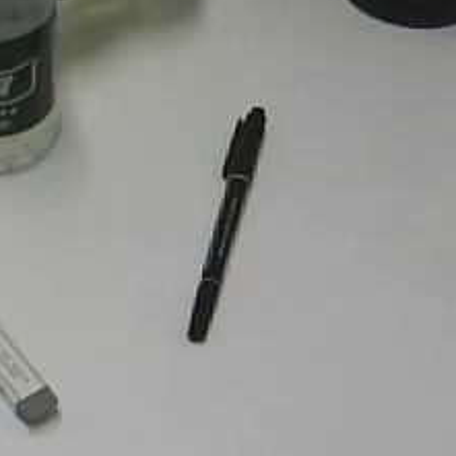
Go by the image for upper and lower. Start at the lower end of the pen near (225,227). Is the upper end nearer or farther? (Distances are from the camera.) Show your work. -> Ends: upper (257,107); lower (195,342)
Axis, lower to upper (right, down, forward): x=0.17, y=-0.71, z=0.68
Result: Farther.
